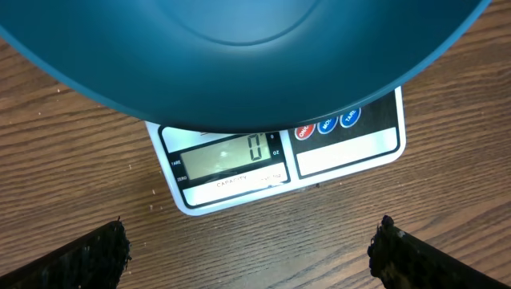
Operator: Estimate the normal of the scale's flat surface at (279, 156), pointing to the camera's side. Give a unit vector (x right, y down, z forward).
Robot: [0.08, 0.23, -0.97]
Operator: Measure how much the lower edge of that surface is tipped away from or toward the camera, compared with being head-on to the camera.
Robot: away from the camera by 16°
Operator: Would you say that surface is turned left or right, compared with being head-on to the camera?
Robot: right
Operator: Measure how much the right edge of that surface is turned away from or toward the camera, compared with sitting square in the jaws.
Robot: away from the camera by 5°
